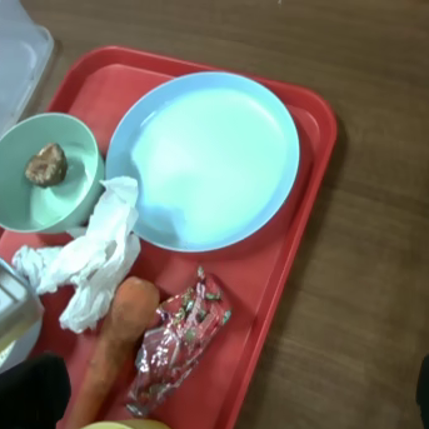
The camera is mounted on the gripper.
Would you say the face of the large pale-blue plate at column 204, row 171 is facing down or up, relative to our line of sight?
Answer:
Up
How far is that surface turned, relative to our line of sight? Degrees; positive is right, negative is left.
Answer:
-15
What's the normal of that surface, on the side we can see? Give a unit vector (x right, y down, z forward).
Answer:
[-0.22, -0.32, -0.92]
